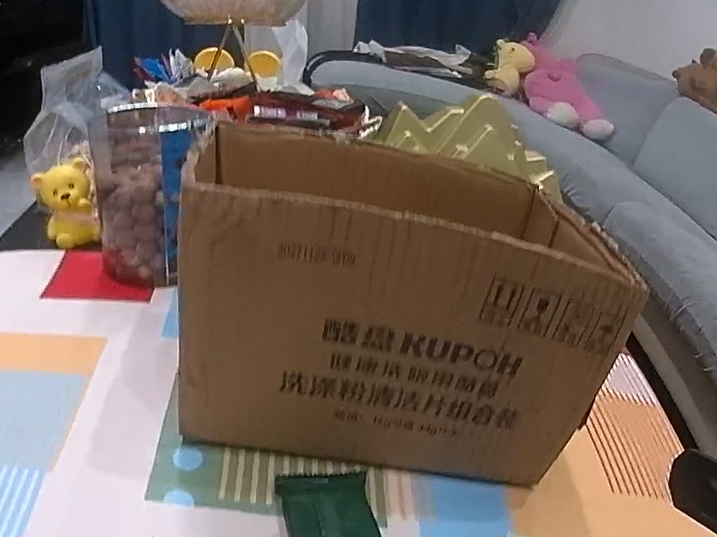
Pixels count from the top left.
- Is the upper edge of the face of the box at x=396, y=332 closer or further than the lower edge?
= Closer.
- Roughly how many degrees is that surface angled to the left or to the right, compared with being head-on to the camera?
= 9° to the right.
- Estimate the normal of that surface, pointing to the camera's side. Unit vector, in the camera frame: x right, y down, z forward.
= [0.09, 0.46, -0.88]
